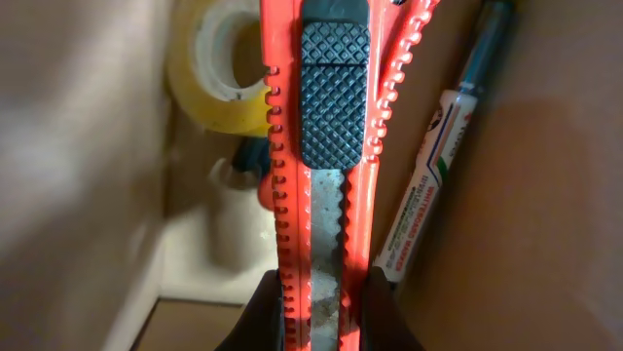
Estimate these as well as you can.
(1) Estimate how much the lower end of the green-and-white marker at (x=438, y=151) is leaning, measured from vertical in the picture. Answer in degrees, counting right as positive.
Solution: -24
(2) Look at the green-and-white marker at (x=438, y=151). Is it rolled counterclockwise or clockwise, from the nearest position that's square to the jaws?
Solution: clockwise
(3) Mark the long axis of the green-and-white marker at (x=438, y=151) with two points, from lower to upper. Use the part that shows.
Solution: (x=383, y=278) and (x=504, y=0)
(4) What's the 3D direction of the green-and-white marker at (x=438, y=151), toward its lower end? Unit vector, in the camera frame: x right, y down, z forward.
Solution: x=-0.29, y=0.91, z=0.29
